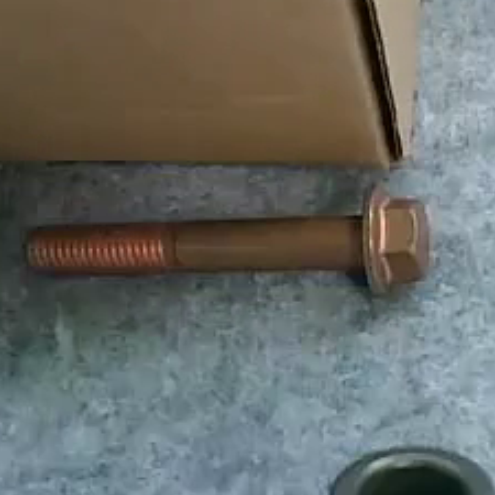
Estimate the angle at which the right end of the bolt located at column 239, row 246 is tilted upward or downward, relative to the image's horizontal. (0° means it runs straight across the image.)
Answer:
2 degrees up.
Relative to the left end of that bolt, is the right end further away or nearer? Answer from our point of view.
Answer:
Nearer.
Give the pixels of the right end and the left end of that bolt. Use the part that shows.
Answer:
column 429, row 240 and column 26, row 253
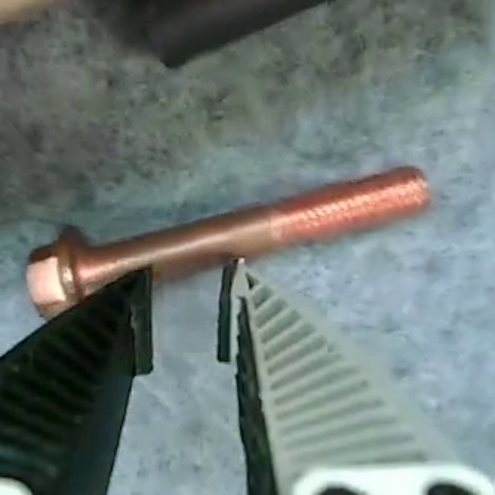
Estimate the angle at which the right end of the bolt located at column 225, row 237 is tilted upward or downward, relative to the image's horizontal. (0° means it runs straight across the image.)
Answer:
13 degrees up.
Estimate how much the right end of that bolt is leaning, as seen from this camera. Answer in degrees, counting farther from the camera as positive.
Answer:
-4
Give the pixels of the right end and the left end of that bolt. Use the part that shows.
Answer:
column 430, row 191 and column 26, row 282
